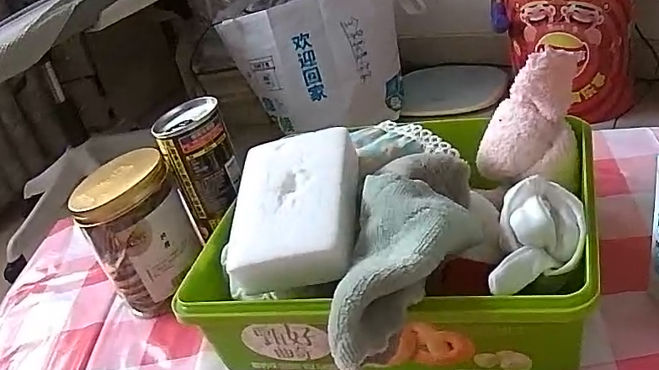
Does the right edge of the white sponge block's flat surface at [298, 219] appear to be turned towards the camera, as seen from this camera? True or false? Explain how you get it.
Normal (right, down, forward): [-0.34, -0.66, -0.67]
Result: True
